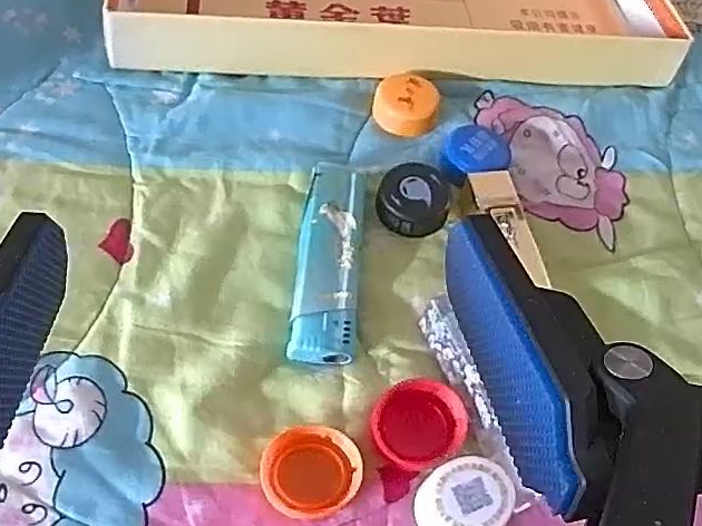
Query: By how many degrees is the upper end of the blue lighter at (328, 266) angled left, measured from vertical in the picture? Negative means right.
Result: -6
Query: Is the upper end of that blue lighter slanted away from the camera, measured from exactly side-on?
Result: yes
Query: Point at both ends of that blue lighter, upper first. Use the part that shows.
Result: (337, 166) and (317, 365)
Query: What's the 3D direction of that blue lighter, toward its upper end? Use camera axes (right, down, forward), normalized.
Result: x=0.06, y=-0.85, z=0.52
